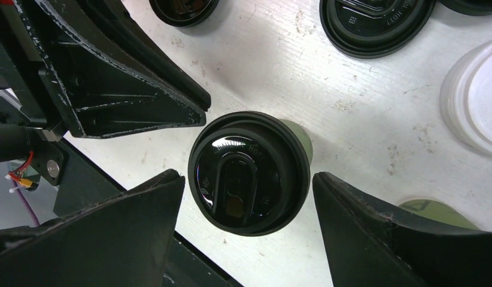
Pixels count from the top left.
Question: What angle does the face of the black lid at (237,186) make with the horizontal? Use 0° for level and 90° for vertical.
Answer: 2 deg

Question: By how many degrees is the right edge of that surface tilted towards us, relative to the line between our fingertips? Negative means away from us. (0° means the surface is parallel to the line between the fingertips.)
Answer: 21

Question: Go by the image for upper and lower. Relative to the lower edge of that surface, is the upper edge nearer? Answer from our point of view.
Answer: yes

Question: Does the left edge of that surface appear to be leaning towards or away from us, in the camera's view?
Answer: away

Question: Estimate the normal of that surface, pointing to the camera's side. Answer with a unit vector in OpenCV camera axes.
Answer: x=-0.37, y=0.13, z=-0.92

